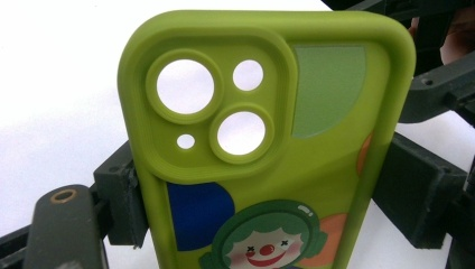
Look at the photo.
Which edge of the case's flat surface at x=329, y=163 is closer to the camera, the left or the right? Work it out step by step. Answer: Normal (right, down, forward): (0.16, 0.44, -0.88)
Result: Left.
